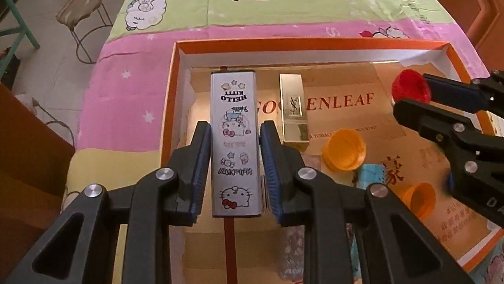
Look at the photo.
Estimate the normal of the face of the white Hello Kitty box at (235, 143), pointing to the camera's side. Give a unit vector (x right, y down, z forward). x=0.04, y=-0.27, z=-0.96
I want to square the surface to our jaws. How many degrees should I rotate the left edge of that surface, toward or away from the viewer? turn it toward the viewer by 2 degrees
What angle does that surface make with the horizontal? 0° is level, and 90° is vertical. 7 degrees
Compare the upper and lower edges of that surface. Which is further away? the upper edge
